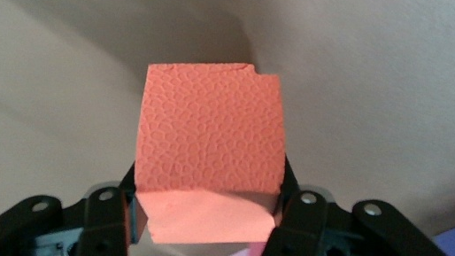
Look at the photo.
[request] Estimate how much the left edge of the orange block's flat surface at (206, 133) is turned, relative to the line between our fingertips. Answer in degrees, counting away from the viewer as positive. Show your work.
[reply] Normal (right, down, forward): (0.01, -0.42, -0.91)
Line between the fingertips: (1.00, -0.02, -0.03)
Result: -3
